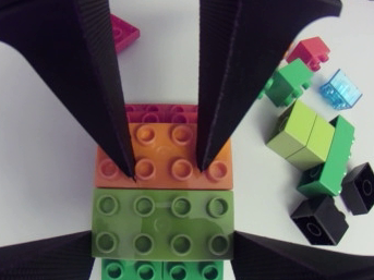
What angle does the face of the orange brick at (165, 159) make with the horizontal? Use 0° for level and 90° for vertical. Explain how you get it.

Normal (right, down, forward): [0.07, -0.30, -0.95]
Up: [0.13, -0.35, -0.93]
Result: 4 degrees

